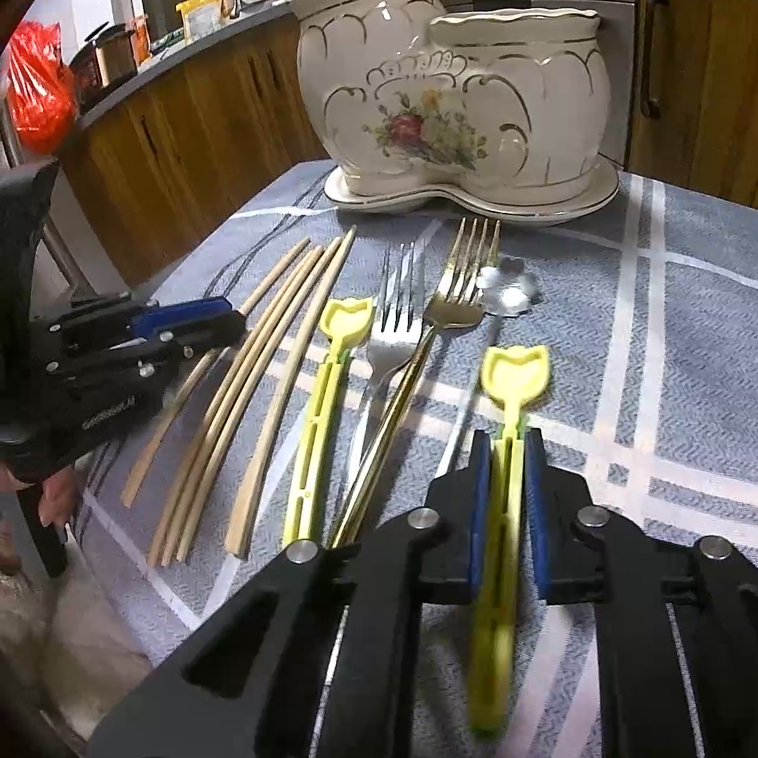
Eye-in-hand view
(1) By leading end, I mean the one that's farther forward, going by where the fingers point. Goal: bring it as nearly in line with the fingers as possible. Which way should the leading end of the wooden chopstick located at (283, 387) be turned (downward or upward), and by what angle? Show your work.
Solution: Ends: upper (357, 226); lower (236, 556)
Axis, lower to upper (right, down, forward): x=0.21, y=-0.82, z=0.53
Fingers: x=0.30, y=-0.33, z=0.90
Result: Turn it 36° down.
